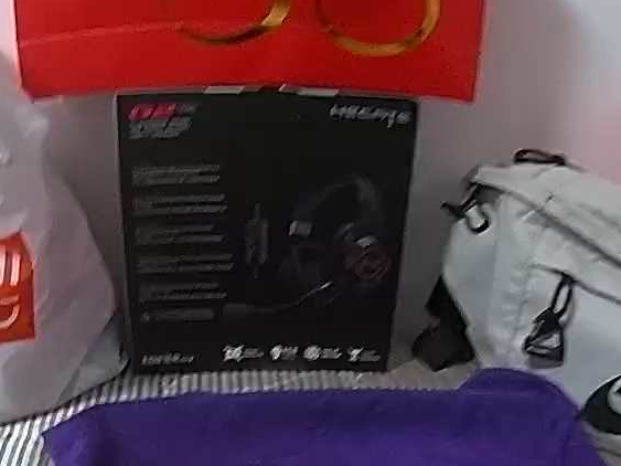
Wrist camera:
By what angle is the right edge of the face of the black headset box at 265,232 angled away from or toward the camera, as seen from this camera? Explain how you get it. Normal (right, down, forward): (0.15, 0.28, -0.95)
Result: away by 6 deg
